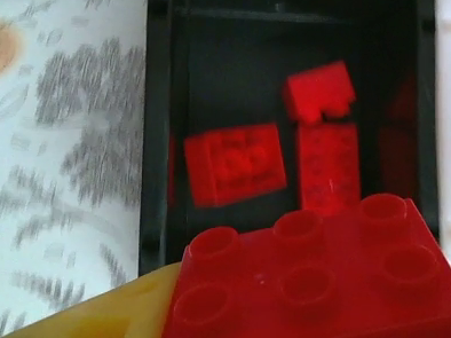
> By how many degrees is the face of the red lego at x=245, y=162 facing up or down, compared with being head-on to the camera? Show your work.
Normal (right, down, forward): x=0.48, y=-0.04, z=-0.88
Result: Up by 3 degrees
